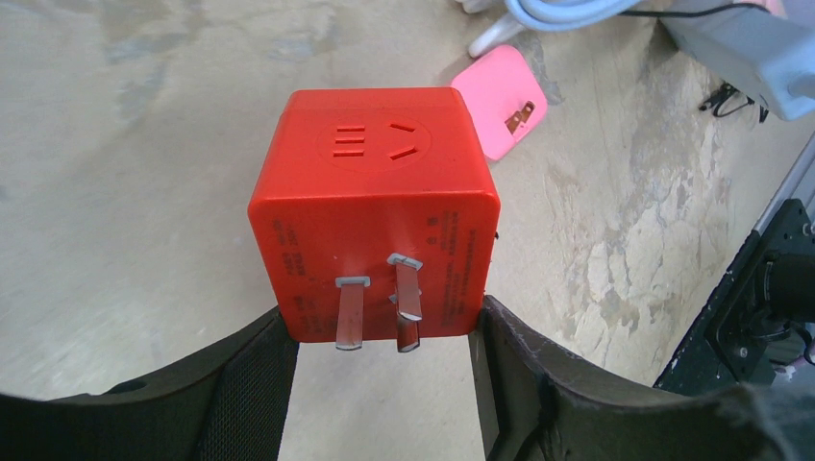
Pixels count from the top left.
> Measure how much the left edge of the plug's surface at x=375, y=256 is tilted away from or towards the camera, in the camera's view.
towards by 1°
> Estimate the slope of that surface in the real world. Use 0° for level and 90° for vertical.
44°
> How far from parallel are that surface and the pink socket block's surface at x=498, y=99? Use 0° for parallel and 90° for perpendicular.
43°
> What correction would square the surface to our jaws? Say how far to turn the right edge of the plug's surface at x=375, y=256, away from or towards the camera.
turn it towards the camera by 5°
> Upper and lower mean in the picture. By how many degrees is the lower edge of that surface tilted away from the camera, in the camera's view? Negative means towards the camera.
43
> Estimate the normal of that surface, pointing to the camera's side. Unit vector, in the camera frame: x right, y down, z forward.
(0.08, 0.63, -0.77)
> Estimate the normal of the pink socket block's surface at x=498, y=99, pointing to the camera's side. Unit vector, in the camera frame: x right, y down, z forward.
(0.40, -0.01, -0.92)
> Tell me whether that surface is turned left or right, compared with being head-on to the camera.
right
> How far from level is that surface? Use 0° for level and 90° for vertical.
2°
